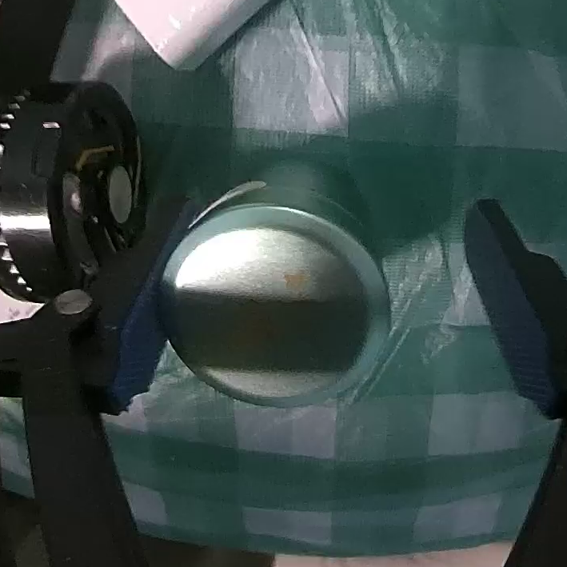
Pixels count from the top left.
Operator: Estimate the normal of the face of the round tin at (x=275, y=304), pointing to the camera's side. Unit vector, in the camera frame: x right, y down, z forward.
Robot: (-0.13, 0.38, -0.91)
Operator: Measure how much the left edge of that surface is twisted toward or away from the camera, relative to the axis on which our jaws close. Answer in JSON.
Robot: {"direction": "away", "degrees": 2}
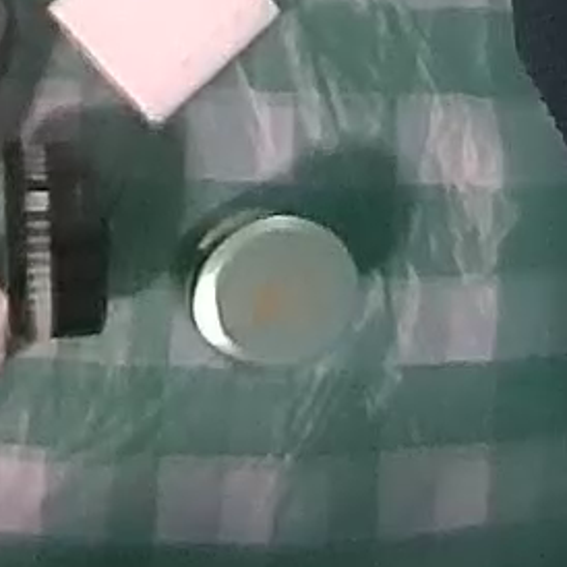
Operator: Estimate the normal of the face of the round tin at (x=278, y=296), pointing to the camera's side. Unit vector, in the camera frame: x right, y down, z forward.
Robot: (0.21, 0.18, -0.96)
